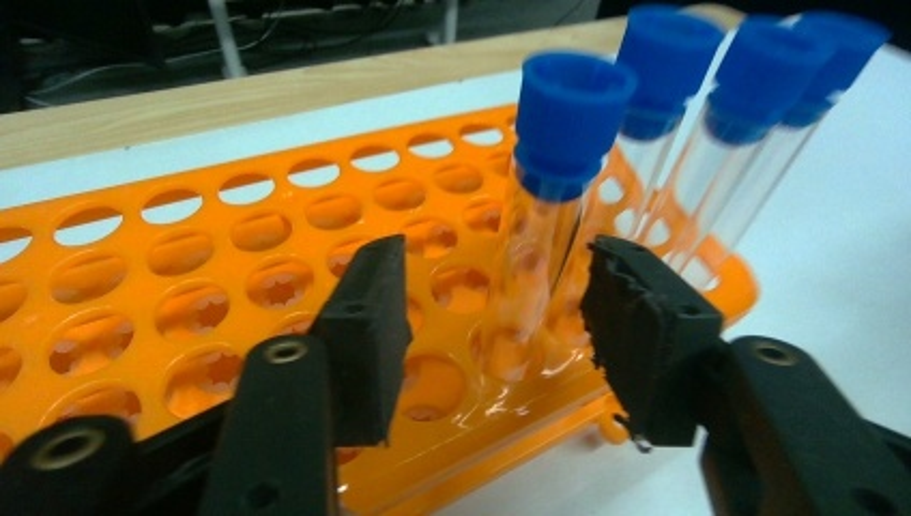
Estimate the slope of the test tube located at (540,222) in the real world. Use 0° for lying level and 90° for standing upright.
87°.

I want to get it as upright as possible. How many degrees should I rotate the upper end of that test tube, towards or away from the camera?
Turn it 3° away from the camera.

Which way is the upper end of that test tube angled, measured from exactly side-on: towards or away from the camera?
Towards the camera.

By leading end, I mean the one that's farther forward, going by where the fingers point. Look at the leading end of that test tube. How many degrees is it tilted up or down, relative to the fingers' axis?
57° down.

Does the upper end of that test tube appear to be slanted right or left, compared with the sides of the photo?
Right.

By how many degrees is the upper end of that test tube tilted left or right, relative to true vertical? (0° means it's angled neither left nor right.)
0°.

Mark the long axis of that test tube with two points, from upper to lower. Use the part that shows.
(587,53) and (497,378)

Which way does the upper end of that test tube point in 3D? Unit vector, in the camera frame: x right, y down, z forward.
x=0.05, y=-0.64, z=-0.77

